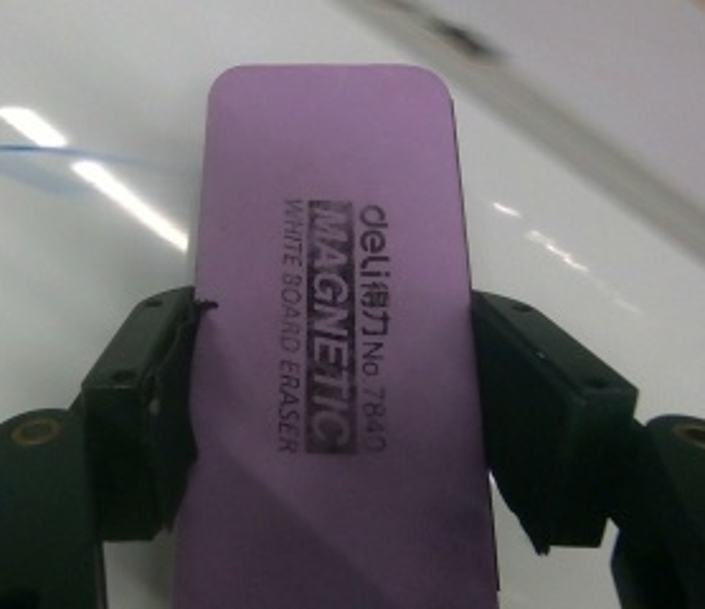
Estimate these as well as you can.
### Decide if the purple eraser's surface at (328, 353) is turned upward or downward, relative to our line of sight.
up

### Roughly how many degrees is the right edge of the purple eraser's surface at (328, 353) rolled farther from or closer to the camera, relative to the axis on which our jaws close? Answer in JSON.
{"direction": "closer", "degrees": 2}

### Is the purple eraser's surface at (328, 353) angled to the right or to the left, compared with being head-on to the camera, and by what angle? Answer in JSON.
{"direction": "right", "degrees": 4}

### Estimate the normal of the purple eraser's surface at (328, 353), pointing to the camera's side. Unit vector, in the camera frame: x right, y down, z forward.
(0.11, -0.23, -0.97)

